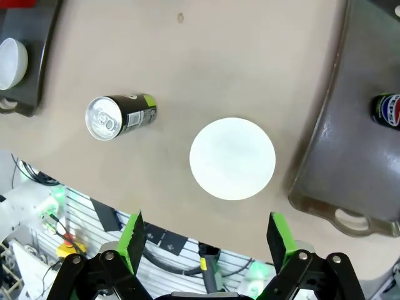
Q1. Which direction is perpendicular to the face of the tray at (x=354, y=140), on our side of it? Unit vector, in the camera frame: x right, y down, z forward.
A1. x=-0.19, y=0.23, z=-0.95

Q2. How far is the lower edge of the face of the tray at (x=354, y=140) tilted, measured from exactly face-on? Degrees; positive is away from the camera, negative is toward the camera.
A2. 13

